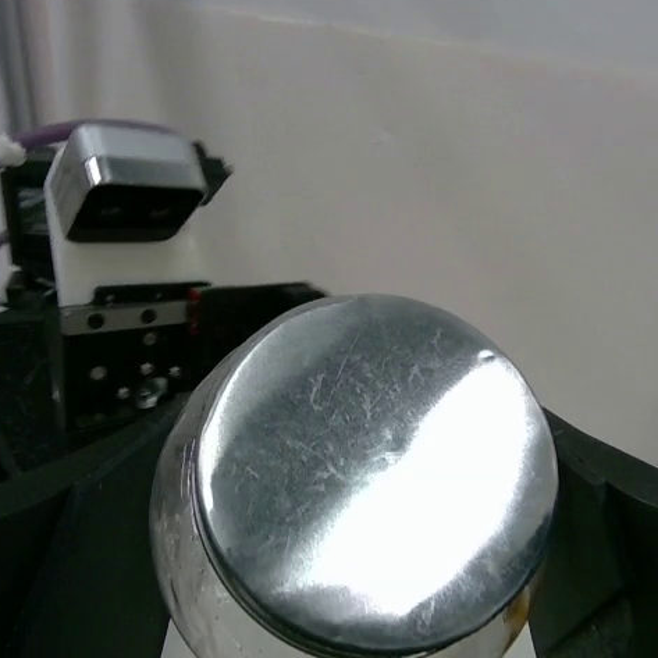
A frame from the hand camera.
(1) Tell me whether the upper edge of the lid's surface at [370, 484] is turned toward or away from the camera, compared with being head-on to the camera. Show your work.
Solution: Normal (right, down, forward): (0.10, -0.49, -0.87)
Result: away from the camera
